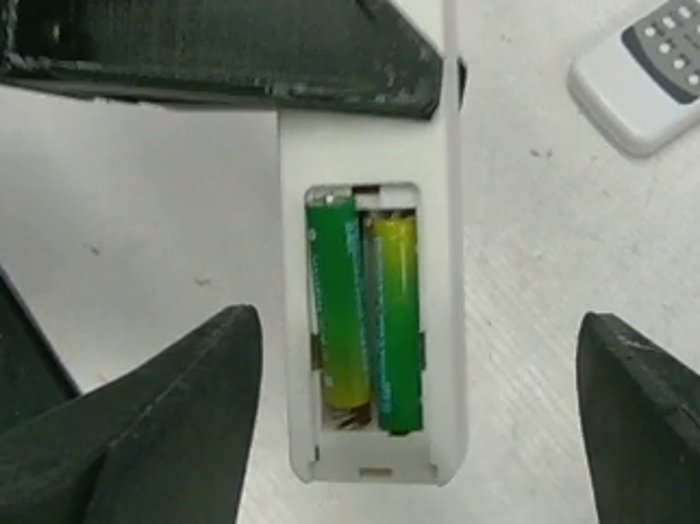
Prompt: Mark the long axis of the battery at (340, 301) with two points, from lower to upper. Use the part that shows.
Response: (349, 412) and (331, 191)

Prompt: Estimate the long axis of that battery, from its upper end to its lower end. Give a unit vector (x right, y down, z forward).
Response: (0.08, 0.99, 0.15)

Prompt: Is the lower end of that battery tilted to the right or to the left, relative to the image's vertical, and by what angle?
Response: 5 deg to the right

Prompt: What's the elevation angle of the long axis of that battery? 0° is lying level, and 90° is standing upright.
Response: 26 deg

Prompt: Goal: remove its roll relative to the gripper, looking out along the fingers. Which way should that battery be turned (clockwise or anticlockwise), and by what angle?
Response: turn it 6 deg clockwise

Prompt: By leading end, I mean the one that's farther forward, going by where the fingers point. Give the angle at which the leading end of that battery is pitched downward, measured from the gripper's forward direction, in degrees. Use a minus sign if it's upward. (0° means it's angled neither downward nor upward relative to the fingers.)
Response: -47

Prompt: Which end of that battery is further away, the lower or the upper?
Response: the lower end

